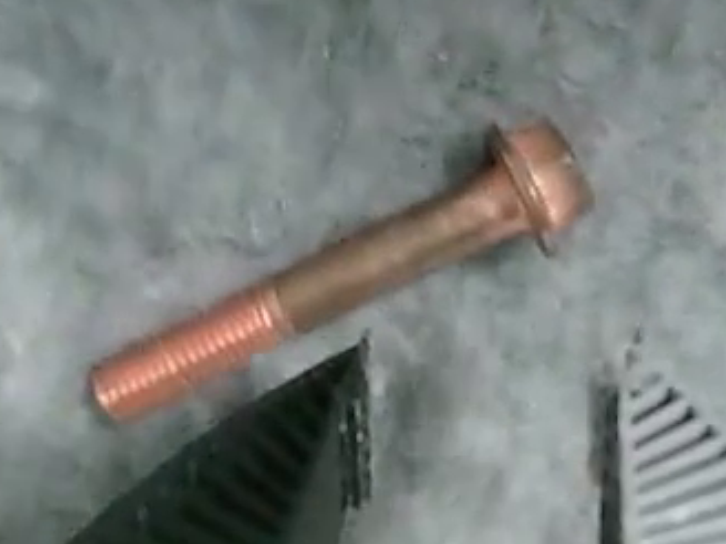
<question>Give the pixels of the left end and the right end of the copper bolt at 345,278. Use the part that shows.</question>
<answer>93,403 and 579,162</answer>
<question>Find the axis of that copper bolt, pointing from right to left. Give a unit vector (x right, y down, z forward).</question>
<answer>x=-0.90, y=0.44, z=0.04</answer>
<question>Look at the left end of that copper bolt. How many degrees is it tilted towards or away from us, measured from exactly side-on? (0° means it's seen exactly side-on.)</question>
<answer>away by 3 deg</answer>
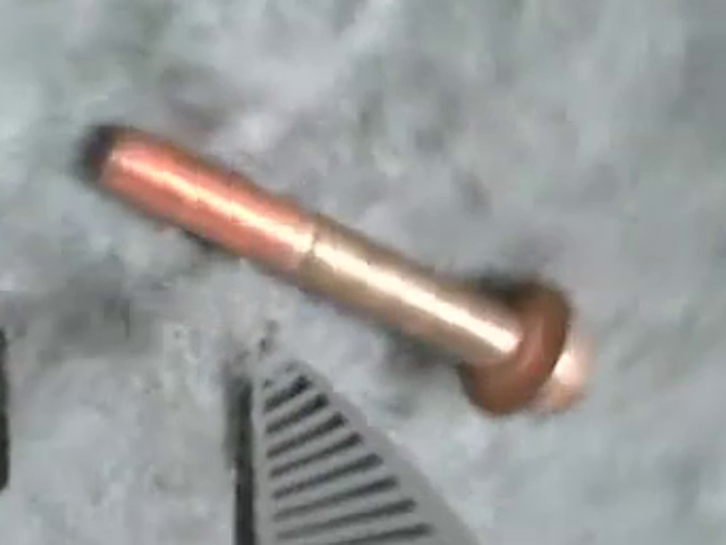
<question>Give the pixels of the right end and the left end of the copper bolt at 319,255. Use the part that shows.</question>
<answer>587,383 and 88,143</answer>
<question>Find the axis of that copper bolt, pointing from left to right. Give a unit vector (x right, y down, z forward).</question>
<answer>x=0.75, y=0.37, z=0.55</answer>
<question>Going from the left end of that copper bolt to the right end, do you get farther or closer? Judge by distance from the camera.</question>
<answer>farther</answer>
